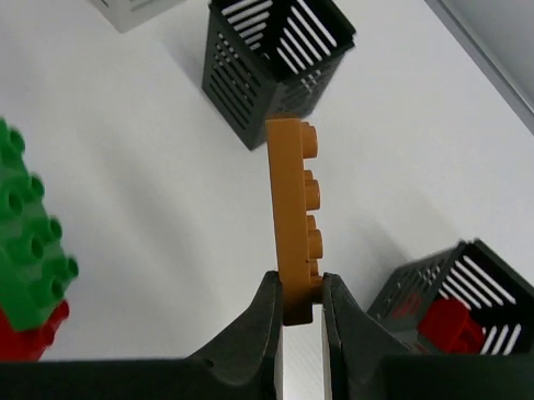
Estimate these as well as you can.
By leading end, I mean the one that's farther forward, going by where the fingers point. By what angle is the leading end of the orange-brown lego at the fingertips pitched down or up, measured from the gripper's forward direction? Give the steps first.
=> Ends: upper (x=283, y=117); lower (x=307, y=322)
Axis, lower to upper (right, down, forward): [-0.12, -0.98, -0.17]
Fingers: [0.06, -0.72, 0.69]
Result: 54 degrees up
